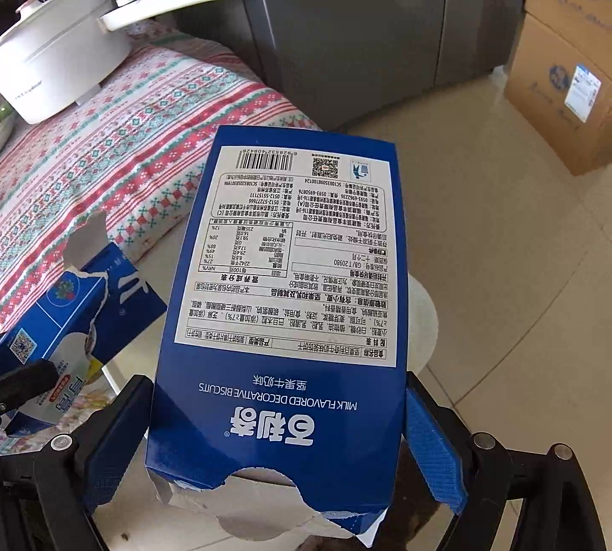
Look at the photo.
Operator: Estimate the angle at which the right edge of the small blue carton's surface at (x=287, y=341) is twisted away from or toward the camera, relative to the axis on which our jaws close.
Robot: 5° toward
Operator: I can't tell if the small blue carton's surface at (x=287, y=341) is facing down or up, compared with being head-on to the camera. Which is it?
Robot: up
